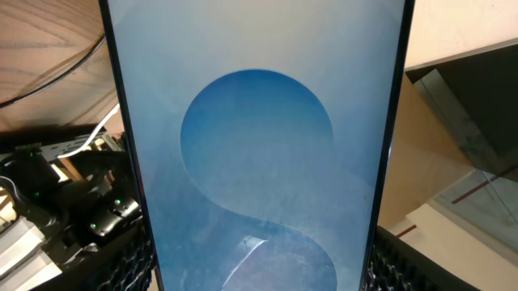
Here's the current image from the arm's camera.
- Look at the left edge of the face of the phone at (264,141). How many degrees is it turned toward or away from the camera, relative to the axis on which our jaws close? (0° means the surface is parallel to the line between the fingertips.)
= 1° away
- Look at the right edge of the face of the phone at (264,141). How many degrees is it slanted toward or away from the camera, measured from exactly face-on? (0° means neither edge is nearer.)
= 0°
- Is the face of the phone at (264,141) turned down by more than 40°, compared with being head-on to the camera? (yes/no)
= No
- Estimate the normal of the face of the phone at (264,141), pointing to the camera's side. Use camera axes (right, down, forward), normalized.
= (-0.02, 0.33, -0.94)
